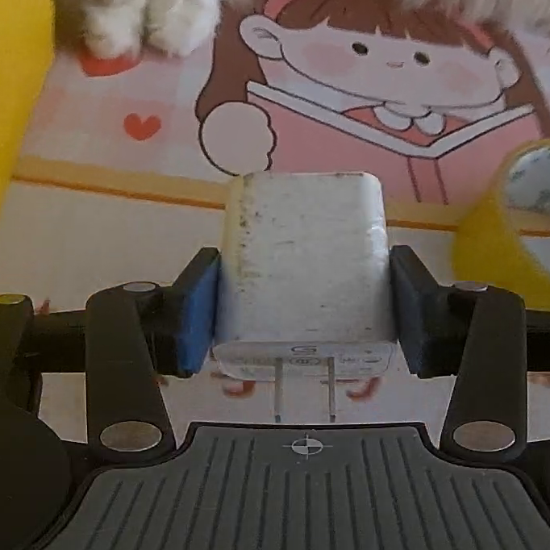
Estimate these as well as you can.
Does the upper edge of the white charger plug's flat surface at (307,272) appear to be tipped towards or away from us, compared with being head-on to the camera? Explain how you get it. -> Normal (right, down, forward): (-0.04, -0.42, -0.91)
Result: Away
